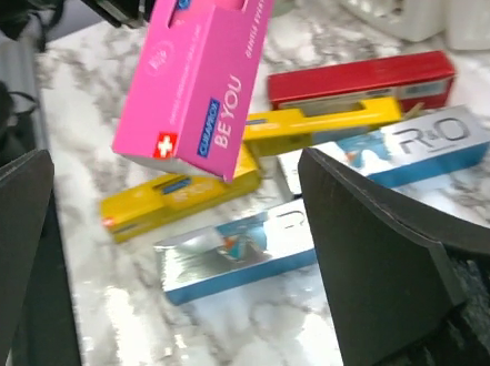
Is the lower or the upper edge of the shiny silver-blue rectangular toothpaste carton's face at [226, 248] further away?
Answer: Upper
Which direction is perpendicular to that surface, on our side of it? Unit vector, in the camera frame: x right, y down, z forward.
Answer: [-0.12, -0.51, -0.85]
